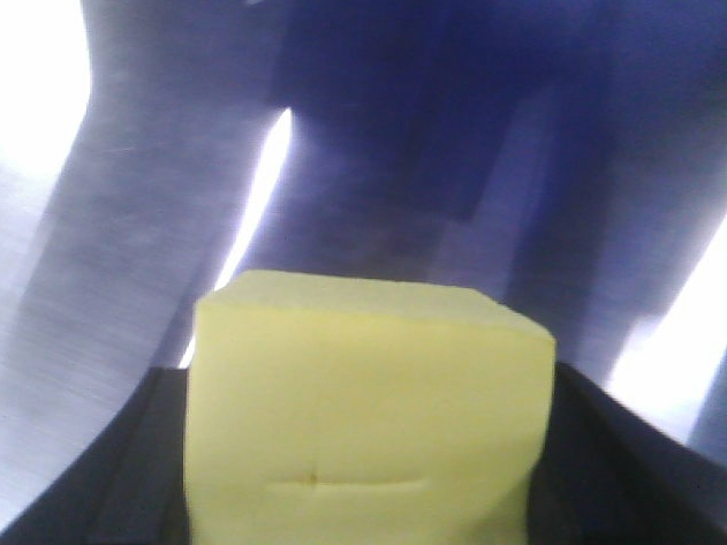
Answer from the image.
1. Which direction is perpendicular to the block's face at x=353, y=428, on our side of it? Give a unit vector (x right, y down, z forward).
[0.12, 0.05, -0.99]
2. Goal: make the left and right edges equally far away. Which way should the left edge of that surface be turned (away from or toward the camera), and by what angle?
Turn it away from the camera by 6°.
